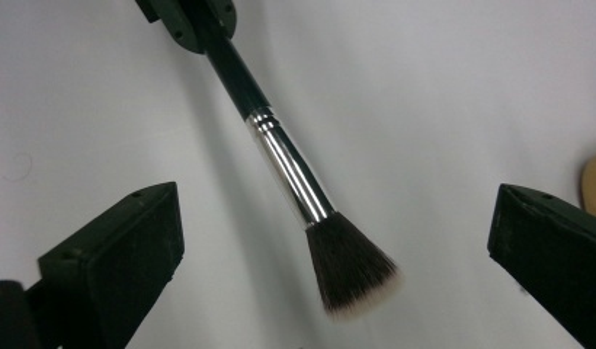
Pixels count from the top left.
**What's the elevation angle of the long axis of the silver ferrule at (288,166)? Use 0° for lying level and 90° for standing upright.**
10°

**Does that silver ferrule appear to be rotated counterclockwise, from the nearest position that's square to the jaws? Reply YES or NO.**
YES

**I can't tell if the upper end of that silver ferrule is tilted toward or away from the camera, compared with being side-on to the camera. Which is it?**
away

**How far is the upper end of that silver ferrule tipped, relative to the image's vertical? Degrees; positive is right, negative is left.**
-30

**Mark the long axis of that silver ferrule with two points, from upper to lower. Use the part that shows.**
(256,110) and (320,221)

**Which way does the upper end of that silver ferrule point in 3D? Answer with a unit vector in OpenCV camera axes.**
(-0.48, -0.83, 0.28)

